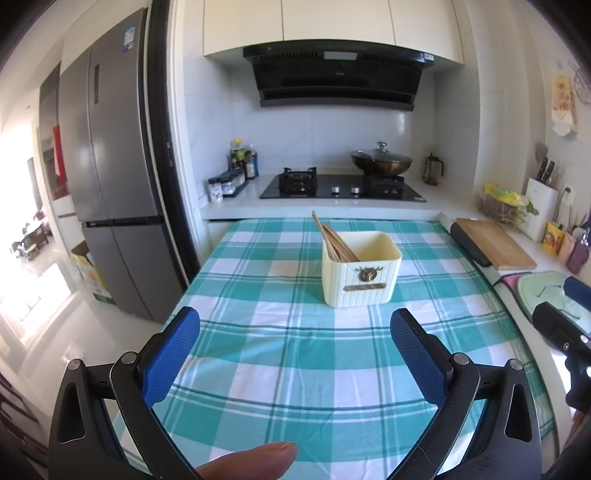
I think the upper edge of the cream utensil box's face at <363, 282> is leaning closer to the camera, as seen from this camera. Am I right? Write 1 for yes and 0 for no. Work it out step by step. Normal (right, down, forward): (0.01, 0.51, -0.86)
Result: 1
